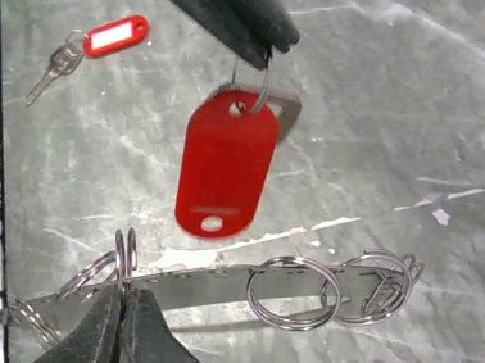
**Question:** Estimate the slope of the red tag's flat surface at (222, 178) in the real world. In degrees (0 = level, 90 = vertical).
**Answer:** 61 degrees

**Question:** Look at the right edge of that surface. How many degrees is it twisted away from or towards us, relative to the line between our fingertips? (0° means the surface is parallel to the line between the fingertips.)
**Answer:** 9 degrees towards

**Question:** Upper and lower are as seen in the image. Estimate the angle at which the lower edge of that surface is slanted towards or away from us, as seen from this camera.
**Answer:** 39 degrees away

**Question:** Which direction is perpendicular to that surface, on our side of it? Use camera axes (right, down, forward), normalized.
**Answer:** [-0.05, 0.63, -0.77]

